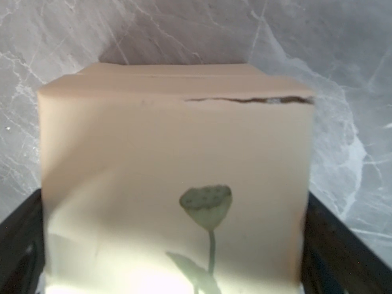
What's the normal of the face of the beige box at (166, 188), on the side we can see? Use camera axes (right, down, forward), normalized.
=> [0.04, 0.38, -0.92]
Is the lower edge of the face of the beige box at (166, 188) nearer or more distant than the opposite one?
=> More distant.
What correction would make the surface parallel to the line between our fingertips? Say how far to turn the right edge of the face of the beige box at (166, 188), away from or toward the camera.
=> Turn it away from the camera by 2 degrees.
